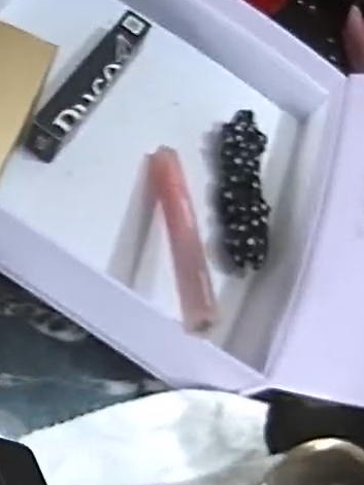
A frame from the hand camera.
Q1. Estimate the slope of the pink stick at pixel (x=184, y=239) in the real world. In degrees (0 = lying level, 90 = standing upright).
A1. 25 degrees.

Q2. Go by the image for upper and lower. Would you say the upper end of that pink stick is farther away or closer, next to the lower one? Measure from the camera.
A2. Farther away.

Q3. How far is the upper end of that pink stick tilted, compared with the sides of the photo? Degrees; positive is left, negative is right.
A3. 14

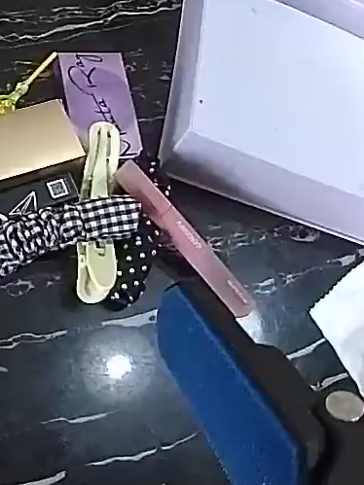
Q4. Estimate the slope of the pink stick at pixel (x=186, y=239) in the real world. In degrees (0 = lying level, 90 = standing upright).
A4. 13 degrees.

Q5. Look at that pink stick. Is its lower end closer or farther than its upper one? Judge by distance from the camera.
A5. Farther.

